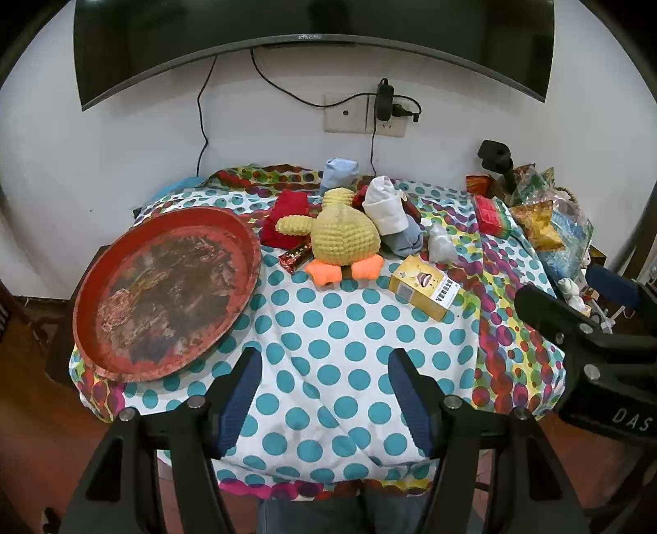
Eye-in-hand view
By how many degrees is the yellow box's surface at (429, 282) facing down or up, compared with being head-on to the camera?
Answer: 43 degrees up
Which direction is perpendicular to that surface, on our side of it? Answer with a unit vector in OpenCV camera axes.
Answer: [0.01, -0.69, -0.73]
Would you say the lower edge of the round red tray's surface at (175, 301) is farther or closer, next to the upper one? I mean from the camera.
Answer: Closer
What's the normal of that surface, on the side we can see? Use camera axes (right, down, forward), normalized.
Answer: [0.04, -0.69, -0.72]
